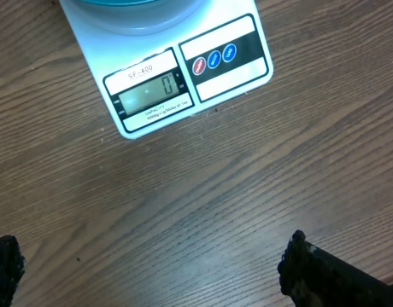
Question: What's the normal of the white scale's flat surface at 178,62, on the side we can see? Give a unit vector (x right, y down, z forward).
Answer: (0.17, 0.27, -0.95)

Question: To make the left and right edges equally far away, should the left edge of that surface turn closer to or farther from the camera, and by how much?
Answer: Turn it 7° farther from the camera

